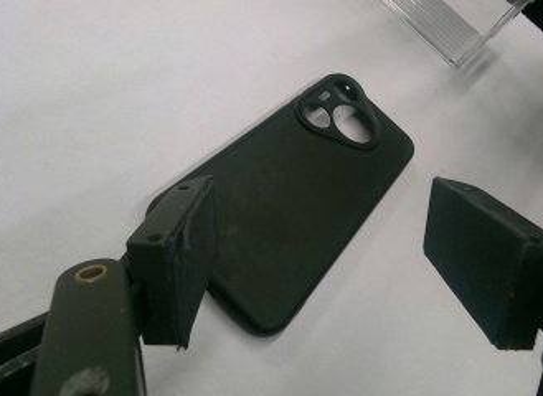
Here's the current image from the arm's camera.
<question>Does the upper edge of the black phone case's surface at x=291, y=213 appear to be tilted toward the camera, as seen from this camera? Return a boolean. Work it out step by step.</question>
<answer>Normal (right, down, forward): x=0.34, y=-0.45, z=-0.83
Result: false</answer>
